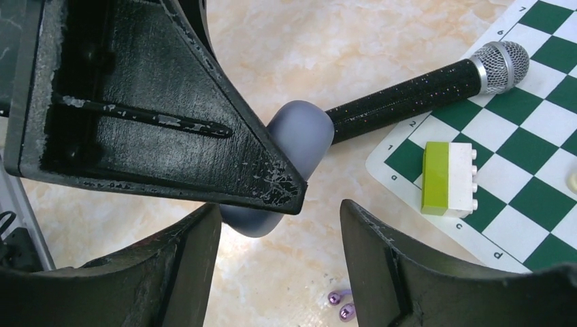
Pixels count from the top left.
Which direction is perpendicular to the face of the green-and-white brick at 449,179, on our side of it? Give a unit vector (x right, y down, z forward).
(-0.30, -0.36, -0.88)
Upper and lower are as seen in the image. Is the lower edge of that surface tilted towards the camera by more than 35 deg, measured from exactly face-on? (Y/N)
N
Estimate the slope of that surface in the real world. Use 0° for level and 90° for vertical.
1 deg
